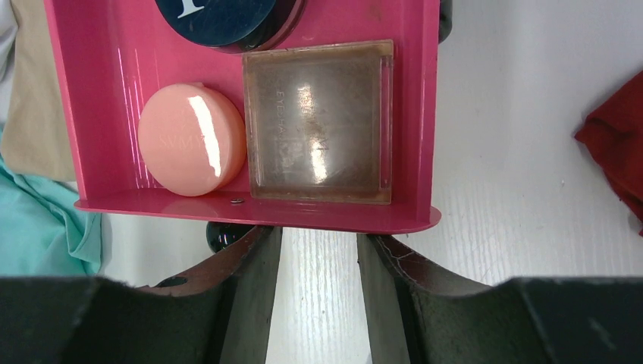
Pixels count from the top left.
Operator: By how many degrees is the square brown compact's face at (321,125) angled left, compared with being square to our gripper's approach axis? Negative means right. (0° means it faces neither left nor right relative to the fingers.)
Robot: 20
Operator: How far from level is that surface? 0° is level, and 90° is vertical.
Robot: 13 degrees.
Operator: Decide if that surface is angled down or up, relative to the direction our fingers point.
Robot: Up.
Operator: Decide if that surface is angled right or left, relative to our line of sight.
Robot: Left.
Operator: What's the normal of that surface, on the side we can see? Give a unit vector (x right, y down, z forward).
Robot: x=-0.28, y=0.22, z=-0.93
